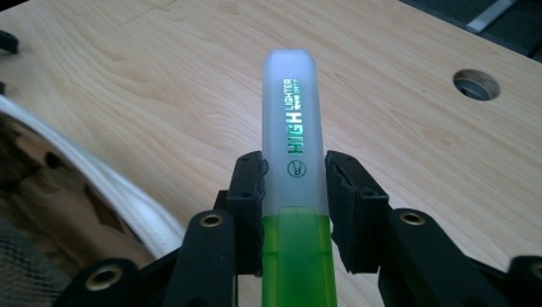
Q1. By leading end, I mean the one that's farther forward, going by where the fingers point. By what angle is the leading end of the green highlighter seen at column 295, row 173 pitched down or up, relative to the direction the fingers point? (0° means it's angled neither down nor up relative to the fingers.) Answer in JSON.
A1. {"direction": "up", "degrees": 42}

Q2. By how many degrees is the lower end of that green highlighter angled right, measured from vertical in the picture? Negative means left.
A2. 2

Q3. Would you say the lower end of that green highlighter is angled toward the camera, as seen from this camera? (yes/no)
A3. Yes

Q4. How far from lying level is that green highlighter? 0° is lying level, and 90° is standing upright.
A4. 1 deg

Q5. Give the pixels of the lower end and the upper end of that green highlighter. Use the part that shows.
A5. column 299, row 306 and column 291, row 49

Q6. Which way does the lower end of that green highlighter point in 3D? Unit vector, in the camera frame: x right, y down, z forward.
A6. x=-0.01, y=0.87, z=-0.50

